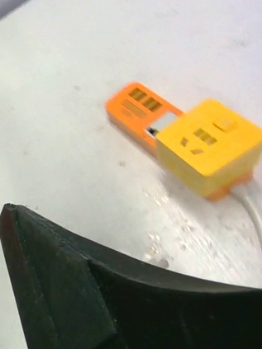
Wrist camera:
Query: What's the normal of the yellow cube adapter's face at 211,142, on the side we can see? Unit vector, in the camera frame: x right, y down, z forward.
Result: (-0.09, -0.38, -0.92)
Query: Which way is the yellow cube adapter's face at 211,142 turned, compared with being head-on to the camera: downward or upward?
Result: Up.
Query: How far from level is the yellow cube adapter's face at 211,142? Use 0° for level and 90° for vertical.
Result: 1°.
